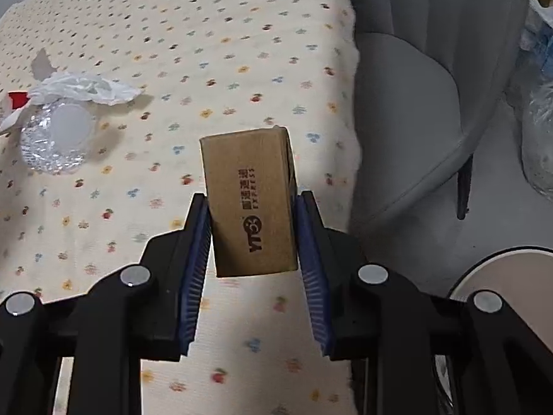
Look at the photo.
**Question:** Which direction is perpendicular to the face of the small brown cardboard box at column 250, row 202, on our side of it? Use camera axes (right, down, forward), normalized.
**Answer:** (0.00, 0.20, -0.98)

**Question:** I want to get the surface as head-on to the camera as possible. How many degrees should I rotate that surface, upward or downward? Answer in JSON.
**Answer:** {"turn": "up", "degrees": 11}

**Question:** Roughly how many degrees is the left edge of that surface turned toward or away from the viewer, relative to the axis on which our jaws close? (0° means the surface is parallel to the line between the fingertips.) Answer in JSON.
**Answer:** {"direction": "away", "degrees": 4}

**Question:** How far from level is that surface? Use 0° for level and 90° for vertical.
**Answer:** 44 degrees

